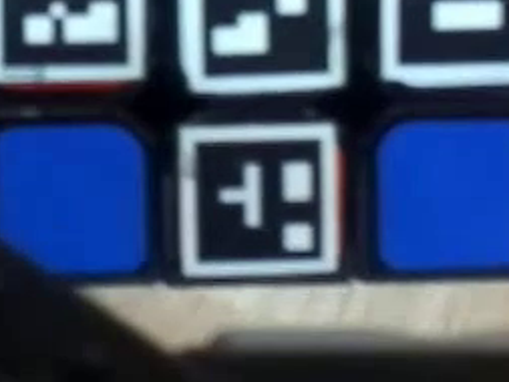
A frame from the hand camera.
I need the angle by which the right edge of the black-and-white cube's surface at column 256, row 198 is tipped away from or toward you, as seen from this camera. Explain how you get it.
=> Normal (right, down, forward): [0.11, 0.34, -0.93]
Result: away by 7 degrees
